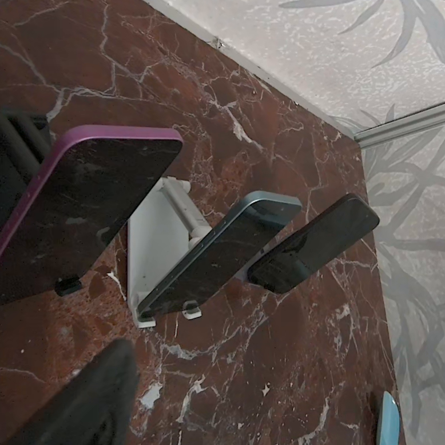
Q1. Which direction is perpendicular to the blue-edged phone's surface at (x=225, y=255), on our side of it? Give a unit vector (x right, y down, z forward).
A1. (0.39, 0.81, -0.45)

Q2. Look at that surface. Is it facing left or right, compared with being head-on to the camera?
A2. right

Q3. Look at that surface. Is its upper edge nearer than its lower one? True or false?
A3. true

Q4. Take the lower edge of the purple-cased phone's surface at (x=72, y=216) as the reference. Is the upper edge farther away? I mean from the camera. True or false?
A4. false

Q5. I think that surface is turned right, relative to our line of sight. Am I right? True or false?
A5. true

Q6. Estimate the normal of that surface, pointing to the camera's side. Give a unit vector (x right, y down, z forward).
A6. (0.51, 0.81, -0.29)

